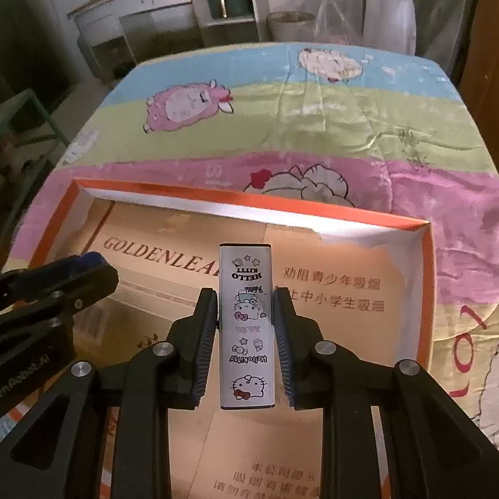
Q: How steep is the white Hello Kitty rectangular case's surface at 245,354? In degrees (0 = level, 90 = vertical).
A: 5 degrees.
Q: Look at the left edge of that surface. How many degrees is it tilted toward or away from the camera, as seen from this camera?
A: Away from the camera by 5 degrees.
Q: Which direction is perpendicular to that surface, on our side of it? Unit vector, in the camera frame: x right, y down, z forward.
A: (-0.07, -0.40, -0.92)
